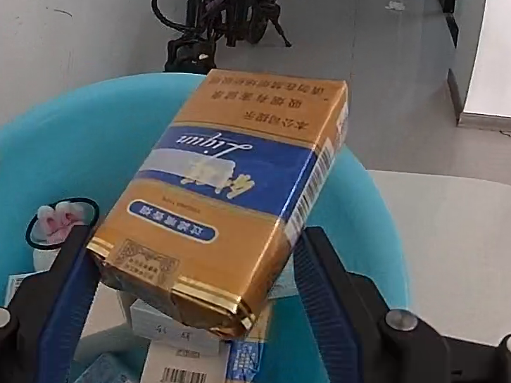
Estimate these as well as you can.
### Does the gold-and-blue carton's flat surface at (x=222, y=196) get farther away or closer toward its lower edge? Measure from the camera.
closer

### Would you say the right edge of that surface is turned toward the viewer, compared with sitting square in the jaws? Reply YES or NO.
YES

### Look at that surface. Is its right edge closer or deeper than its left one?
closer

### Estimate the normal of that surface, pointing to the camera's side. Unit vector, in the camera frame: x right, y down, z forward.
(-0.14, -0.60, -0.78)

